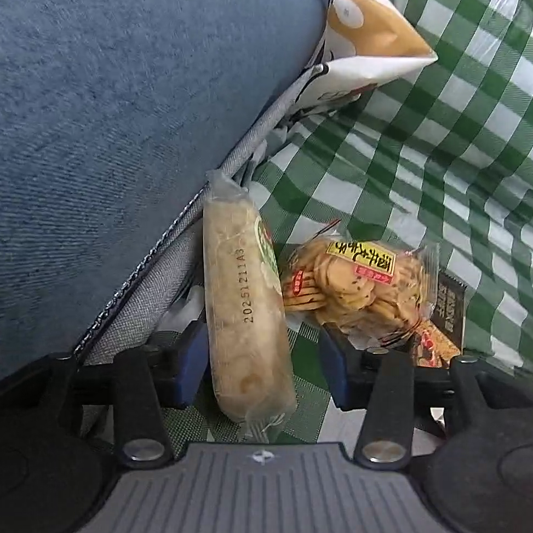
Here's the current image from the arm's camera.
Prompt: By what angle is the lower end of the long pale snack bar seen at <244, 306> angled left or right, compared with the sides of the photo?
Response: 8° right.

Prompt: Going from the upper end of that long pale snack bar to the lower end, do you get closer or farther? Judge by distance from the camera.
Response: Closer.

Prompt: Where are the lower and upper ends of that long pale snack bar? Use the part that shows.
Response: <264, 442> and <227, 168>

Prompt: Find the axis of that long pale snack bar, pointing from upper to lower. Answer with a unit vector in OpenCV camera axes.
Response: x=0.14, y=0.77, z=-0.62

